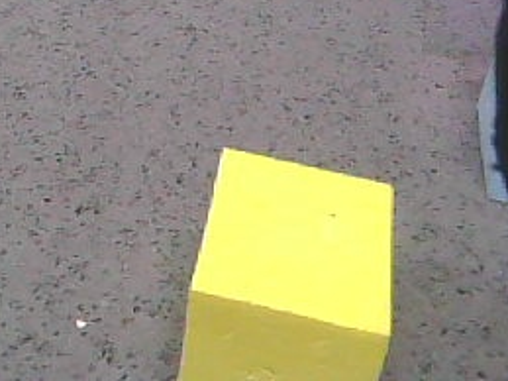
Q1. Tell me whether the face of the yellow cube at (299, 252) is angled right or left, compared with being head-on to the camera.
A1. Right.

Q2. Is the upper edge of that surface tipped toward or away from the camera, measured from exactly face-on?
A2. Away.

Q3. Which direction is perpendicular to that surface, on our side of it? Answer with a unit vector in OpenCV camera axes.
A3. x=0.13, y=-0.69, z=-0.71

